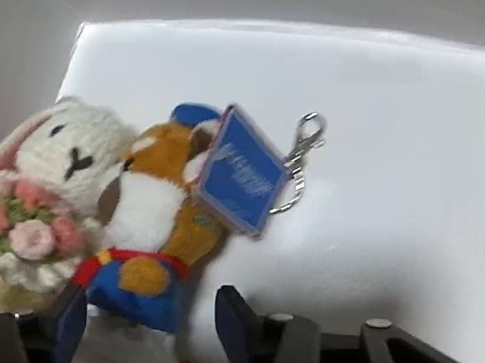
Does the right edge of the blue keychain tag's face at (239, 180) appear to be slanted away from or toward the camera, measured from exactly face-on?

away

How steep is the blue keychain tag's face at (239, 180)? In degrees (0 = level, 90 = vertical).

73 degrees

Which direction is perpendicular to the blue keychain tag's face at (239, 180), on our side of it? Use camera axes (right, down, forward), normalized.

x=0.81, y=0.20, z=-0.56

